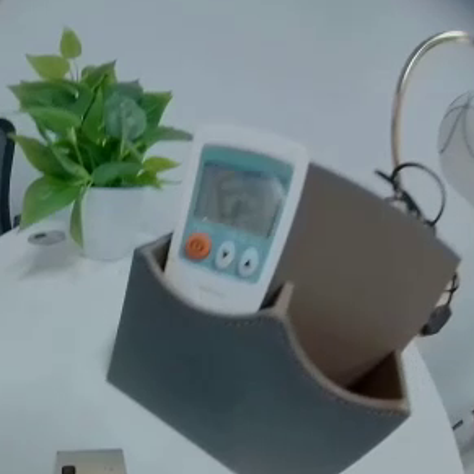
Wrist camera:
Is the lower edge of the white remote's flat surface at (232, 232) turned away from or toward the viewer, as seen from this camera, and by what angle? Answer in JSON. {"direction": "none", "degrees": 0}
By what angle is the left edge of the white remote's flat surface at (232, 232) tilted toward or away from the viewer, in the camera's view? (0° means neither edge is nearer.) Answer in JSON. {"direction": "away", "degrees": 3}
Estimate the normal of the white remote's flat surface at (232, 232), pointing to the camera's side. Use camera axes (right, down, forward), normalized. (-0.04, 0.02, -1.00)
